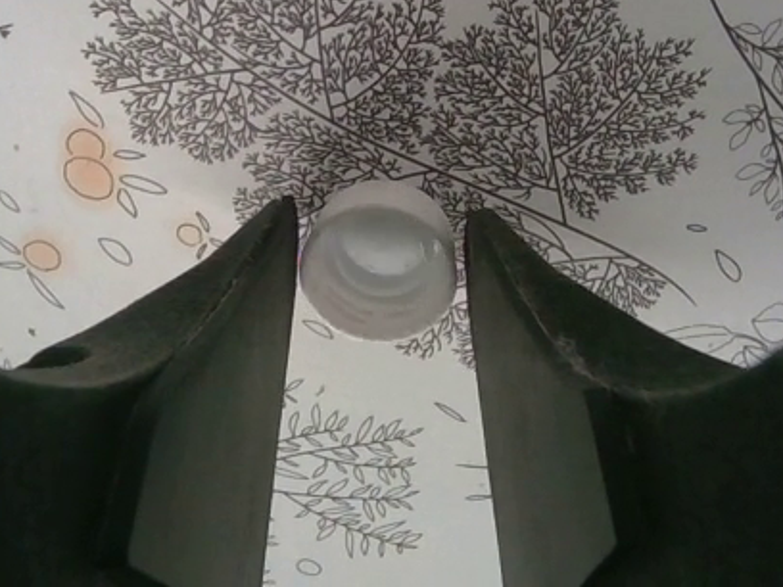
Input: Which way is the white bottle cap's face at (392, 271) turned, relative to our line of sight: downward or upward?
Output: Downward.
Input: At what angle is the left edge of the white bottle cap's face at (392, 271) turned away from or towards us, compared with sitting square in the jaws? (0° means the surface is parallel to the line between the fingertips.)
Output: 3° away from us.
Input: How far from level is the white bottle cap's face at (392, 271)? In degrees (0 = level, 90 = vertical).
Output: 5°.
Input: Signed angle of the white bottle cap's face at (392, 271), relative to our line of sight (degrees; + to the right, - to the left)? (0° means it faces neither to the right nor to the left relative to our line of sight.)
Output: -3
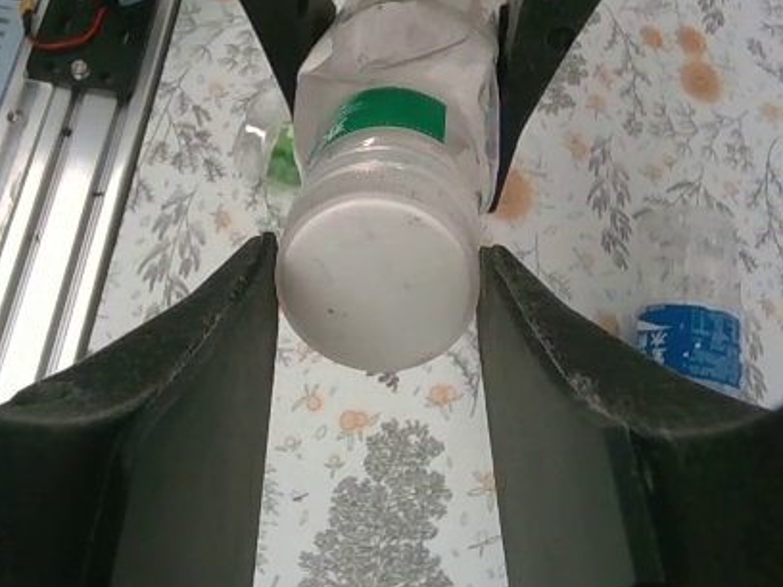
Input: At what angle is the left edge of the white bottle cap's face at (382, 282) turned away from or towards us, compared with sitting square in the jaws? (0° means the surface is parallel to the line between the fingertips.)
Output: 3° away from us.
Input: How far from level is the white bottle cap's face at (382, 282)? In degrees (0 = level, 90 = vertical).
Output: 50°.
